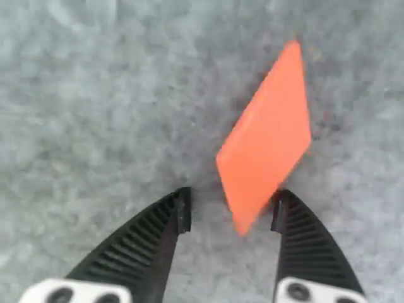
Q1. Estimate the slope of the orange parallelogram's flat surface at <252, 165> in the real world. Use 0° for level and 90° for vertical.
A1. 11 degrees

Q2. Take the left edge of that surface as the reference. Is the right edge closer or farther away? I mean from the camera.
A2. farther away

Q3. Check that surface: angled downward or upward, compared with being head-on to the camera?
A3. down

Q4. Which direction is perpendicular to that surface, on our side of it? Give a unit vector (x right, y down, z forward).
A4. x=0.24, y=0.35, z=-0.90

